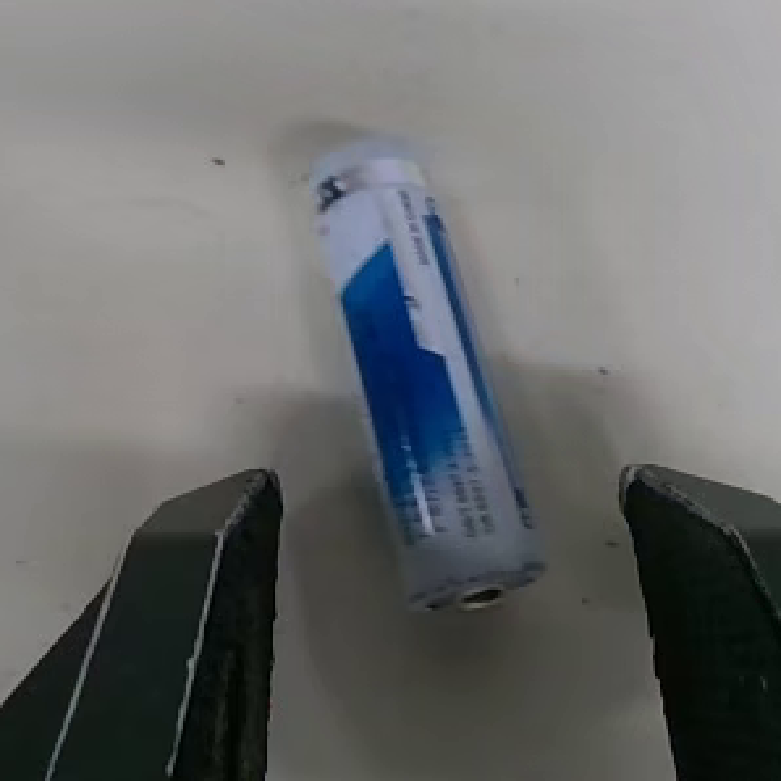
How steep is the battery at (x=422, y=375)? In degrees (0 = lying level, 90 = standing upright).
2°
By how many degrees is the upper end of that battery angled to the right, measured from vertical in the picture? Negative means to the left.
-15
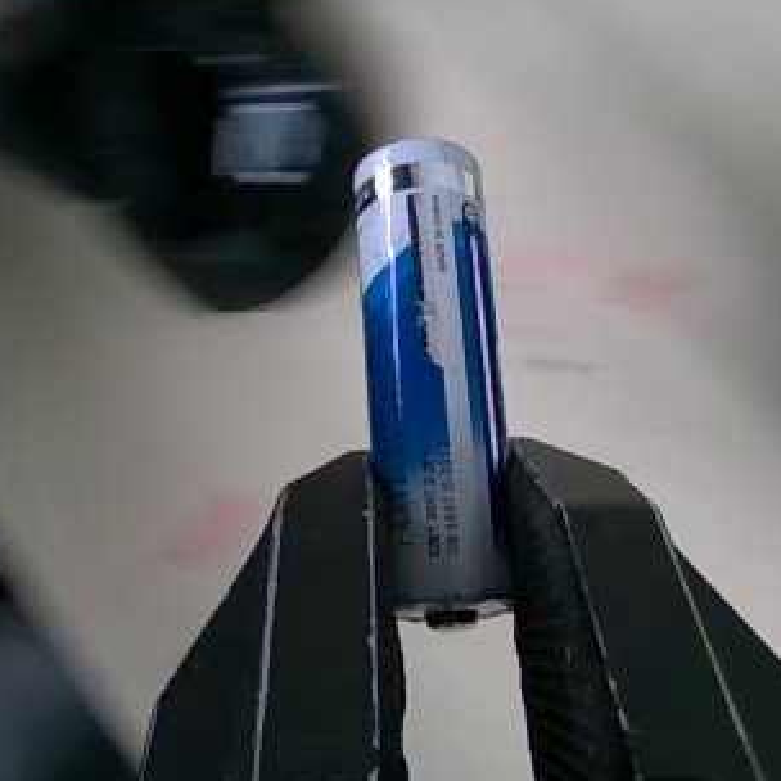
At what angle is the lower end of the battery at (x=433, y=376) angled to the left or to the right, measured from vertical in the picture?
Right by 7°
